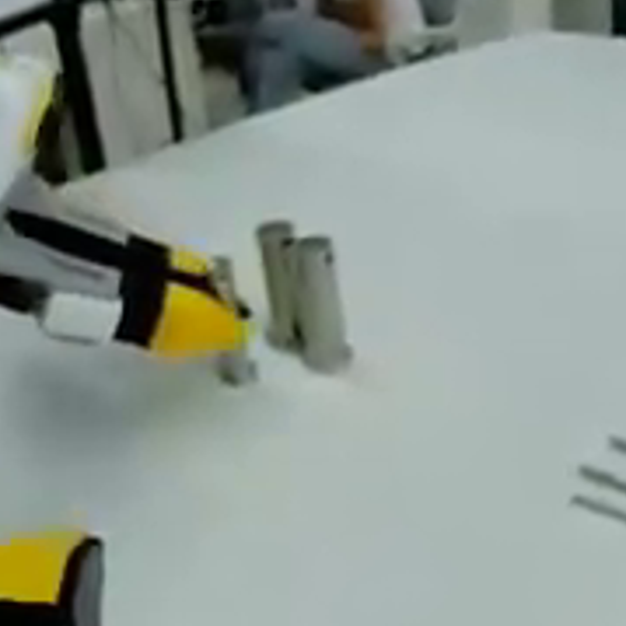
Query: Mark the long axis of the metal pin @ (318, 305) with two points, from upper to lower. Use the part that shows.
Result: (309, 238) and (327, 372)
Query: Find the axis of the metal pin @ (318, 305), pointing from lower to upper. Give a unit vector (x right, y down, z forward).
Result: x=-0.12, y=-0.86, z=-0.49
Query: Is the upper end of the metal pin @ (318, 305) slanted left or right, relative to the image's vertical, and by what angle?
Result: left by 8 degrees
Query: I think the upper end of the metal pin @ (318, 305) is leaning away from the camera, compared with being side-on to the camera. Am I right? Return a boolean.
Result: false
